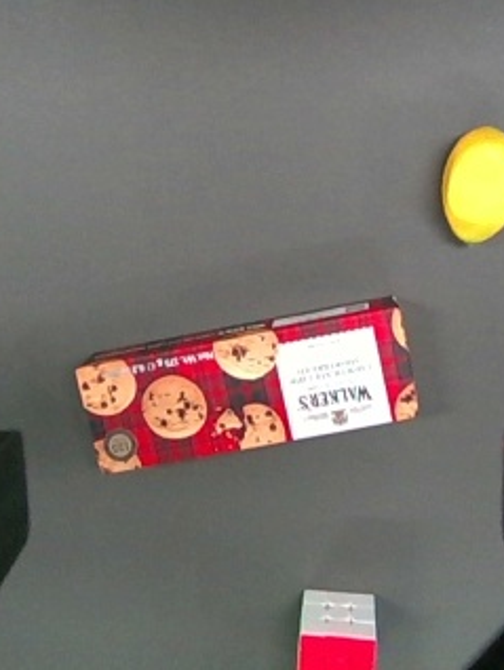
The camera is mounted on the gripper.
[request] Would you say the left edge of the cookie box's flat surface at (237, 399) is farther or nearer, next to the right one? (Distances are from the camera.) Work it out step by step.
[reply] Normal (right, down, forward): x=-0.12, y=0.29, z=-0.95
Result: farther
